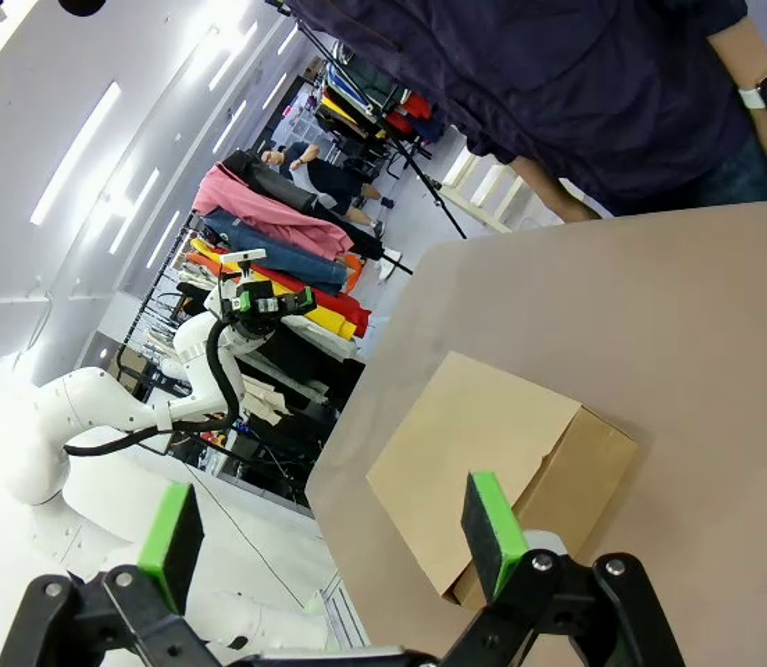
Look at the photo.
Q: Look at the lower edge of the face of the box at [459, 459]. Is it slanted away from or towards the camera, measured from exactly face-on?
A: Towards the camera.
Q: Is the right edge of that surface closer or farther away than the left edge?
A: Closer.
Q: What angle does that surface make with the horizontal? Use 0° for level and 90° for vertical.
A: 4°.
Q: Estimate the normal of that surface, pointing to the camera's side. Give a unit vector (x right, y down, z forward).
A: x=-0.81, y=-0.50, z=-0.31
